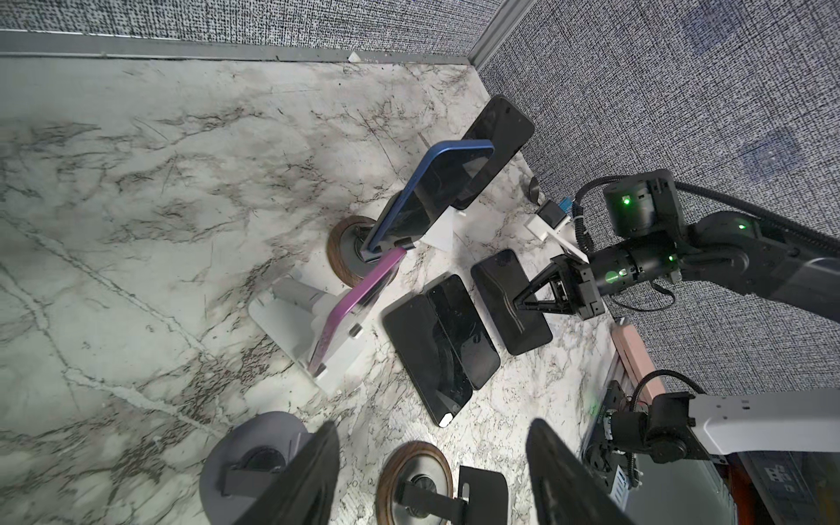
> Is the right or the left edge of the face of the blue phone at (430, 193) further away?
The right edge.
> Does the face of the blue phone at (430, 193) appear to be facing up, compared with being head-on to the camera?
No.
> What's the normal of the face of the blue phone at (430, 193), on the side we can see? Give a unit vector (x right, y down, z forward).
[0.46, 0.86, -0.22]
